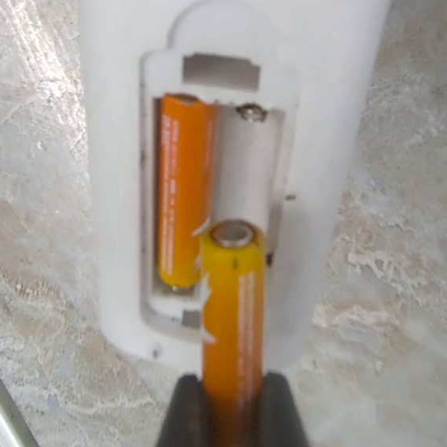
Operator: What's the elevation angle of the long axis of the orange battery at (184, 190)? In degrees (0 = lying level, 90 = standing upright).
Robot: 23 deg
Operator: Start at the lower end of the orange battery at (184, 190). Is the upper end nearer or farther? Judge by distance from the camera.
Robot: Nearer
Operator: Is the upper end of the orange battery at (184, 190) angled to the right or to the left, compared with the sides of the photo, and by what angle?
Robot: 4 deg right
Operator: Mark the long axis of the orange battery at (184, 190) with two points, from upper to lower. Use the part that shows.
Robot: (190, 96) and (178, 288)
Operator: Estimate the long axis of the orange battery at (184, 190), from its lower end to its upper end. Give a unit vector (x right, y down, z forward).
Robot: x=0.09, y=-0.72, z=-0.69
